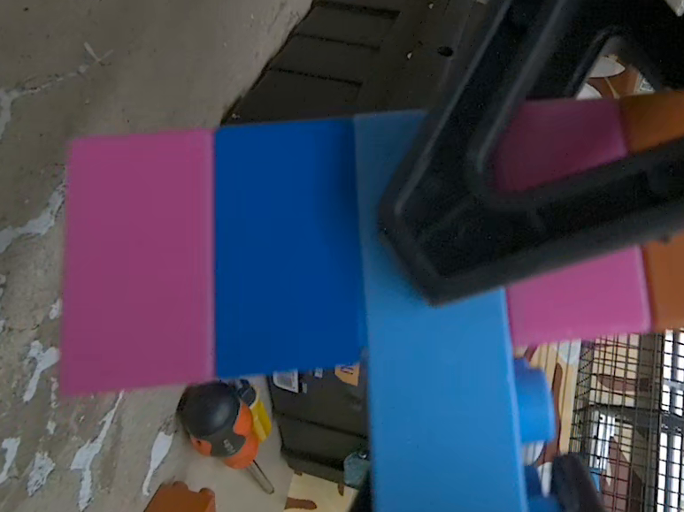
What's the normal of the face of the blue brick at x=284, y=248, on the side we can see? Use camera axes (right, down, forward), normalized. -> (-0.16, -0.06, -0.99)
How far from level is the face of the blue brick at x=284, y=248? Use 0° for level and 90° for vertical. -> 86 deg.
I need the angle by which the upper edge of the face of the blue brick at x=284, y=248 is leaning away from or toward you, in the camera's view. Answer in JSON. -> {"direction": "away", "degrees": 4}
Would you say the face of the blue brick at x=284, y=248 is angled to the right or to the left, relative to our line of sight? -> Left.
